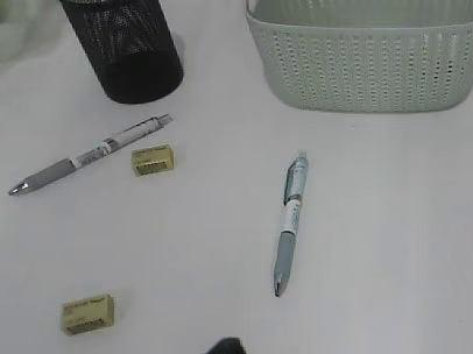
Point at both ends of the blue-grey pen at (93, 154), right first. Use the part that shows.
(170, 116) and (9, 195)
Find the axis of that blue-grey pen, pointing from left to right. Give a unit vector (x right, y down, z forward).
(0.83, -0.49, 0.28)
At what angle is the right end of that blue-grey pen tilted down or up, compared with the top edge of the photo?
26 deg up
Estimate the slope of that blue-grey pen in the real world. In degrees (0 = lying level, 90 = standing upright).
1 deg
